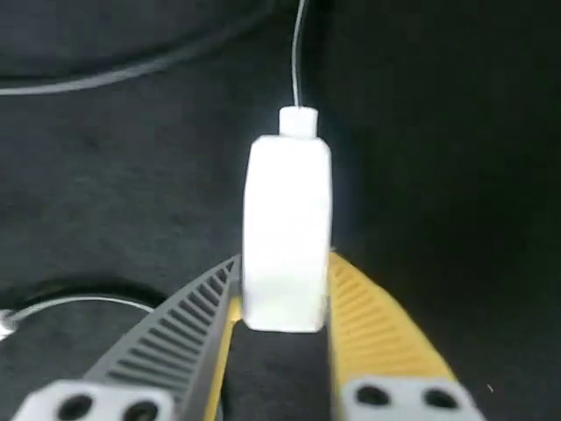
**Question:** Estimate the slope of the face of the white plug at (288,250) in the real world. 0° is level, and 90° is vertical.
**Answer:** 14 degrees.

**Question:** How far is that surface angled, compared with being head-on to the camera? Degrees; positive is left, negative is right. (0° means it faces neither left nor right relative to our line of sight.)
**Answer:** -1

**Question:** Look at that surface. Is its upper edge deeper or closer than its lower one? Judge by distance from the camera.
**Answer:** Closer.

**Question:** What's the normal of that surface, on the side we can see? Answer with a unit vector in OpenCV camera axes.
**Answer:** x=0.00, y=0.27, z=-0.96

